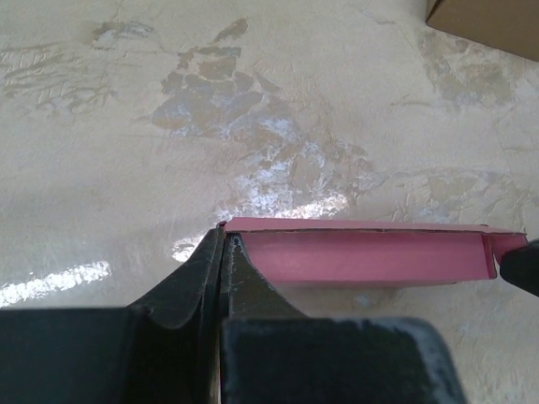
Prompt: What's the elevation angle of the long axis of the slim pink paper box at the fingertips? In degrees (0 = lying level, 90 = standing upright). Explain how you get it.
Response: Ends: right (528, 257); left (224, 250)
Axis, left to right (right, down, forward): (0.97, 0.05, 0.25)
Up: (0.19, -0.26, -0.95)
Result: 4 deg

